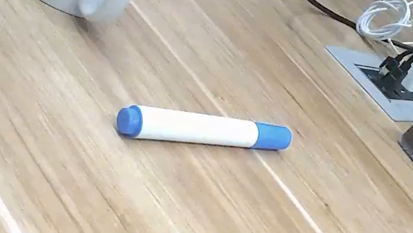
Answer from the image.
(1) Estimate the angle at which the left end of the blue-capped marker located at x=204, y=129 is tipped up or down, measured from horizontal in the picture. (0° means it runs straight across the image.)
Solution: 6 degrees up.
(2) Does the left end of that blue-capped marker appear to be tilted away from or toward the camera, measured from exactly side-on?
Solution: Toward.
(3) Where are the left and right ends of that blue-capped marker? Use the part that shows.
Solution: x=116, y=119 and x=291, y=139
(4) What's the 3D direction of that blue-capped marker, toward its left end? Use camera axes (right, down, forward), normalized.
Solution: (-0.75, -0.09, -0.65)
